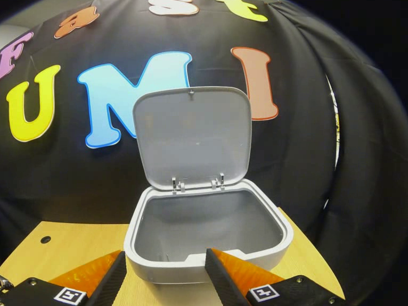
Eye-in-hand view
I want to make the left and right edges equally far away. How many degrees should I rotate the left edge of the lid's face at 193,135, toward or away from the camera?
turn it 5° away from the camera
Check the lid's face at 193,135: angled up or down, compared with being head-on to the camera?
down
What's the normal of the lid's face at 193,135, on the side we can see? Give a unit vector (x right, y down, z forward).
x=0.15, y=0.33, z=-0.93
